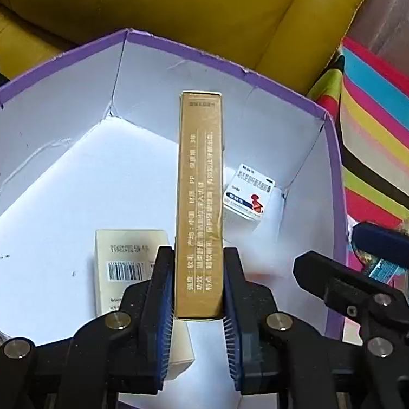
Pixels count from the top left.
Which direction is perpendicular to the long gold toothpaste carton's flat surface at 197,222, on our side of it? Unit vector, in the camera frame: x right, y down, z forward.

x=0.05, y=-0.19, z=-0.98

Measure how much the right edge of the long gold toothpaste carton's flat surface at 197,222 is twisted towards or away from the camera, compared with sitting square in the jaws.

0°

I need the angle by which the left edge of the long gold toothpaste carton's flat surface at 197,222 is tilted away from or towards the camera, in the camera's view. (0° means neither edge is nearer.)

Towards the camera by 2°

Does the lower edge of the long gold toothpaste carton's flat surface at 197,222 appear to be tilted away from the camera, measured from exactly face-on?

No

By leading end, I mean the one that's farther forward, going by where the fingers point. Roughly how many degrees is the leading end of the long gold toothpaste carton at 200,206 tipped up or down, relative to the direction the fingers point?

Up by 57°

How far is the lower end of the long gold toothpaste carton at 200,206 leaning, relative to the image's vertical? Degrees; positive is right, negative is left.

0

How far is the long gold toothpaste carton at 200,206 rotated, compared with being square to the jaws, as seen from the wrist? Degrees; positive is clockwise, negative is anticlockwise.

0

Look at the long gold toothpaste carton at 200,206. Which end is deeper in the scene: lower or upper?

The upper end

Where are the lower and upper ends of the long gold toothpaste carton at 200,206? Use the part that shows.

200,320 and 200,91

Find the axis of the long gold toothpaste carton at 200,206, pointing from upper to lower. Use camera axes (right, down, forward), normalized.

x=0.00, y=0.98, z=-0.19

